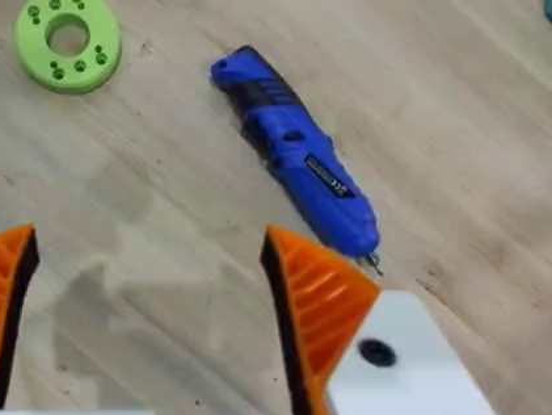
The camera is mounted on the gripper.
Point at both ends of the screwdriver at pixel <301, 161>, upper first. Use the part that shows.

<228, 51> and <377, 275>

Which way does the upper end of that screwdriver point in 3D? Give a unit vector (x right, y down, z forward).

[-0.53, -0.84, -0.04]

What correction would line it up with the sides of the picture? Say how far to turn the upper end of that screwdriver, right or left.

Turn it 33 degrees right.

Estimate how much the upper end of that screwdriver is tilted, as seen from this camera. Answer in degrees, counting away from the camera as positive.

0

